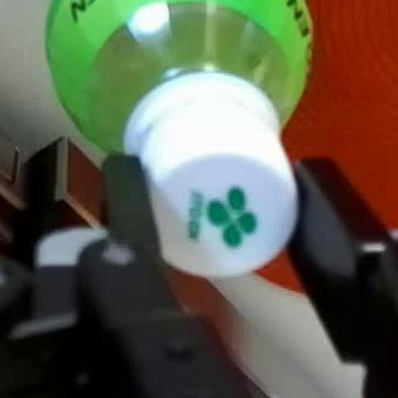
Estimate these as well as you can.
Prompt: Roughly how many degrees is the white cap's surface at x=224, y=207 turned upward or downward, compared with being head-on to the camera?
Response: 25° downward

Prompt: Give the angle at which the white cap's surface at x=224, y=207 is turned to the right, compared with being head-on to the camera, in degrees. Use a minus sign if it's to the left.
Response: 6

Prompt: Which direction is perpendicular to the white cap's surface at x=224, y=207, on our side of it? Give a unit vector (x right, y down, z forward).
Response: x=0.06, y=0.42, z=-0.91

